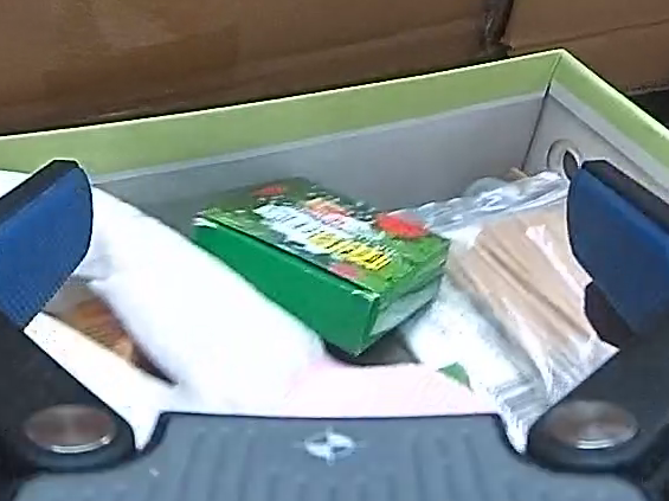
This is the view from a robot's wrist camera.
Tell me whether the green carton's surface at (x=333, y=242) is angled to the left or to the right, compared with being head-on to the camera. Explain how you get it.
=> Normal (right, down, forward): [0.19, -0.84, -0.51]
Result: To the right
